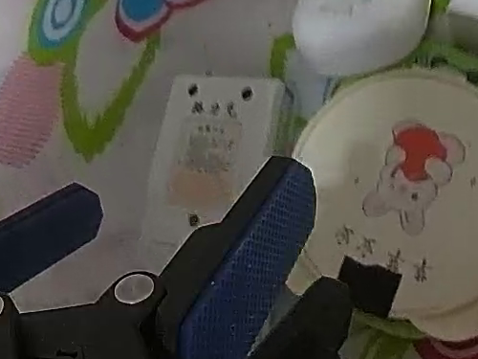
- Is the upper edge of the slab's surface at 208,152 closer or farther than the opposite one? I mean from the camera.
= Farther.
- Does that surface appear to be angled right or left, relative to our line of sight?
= Left.
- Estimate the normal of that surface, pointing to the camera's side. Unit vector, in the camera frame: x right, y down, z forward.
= (-0.48, -0.28, -0.83)
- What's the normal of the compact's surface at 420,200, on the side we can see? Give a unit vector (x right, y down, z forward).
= (-0.48, -0.24, -0.84)
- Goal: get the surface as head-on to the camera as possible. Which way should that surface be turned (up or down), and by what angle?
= Turn it down by 12 degrees.
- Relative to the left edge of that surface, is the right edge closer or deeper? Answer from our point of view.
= Closer.
